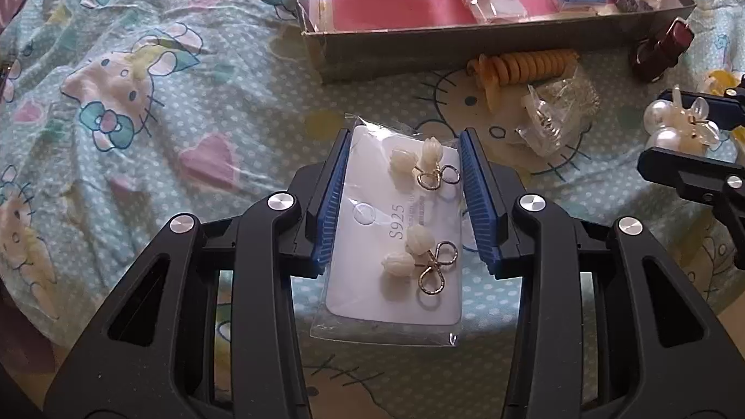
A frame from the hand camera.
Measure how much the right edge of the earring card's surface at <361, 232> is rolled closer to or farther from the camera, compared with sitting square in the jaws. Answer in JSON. {"direction": "farther", "degrees": 2}
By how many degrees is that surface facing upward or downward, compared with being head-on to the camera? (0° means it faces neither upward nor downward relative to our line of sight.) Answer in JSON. {"direction": "up", "degrees": 3}
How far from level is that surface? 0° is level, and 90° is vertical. 4 deg
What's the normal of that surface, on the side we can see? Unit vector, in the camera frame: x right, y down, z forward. (-0.03, -0.12, -0.99)
